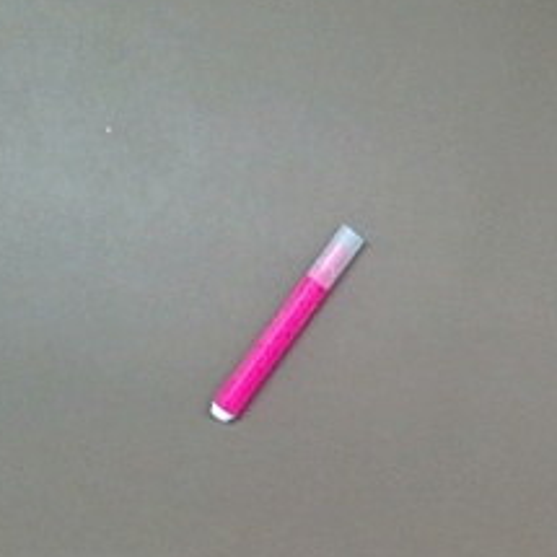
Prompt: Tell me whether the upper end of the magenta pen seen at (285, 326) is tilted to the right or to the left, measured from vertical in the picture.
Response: to the right

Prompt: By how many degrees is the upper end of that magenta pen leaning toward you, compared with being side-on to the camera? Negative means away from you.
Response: -1

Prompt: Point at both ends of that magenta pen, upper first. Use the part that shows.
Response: (353, 230) and (218, 420)

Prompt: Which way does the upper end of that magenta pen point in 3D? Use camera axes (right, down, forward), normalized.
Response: (0.59, -0.81, 0.05)

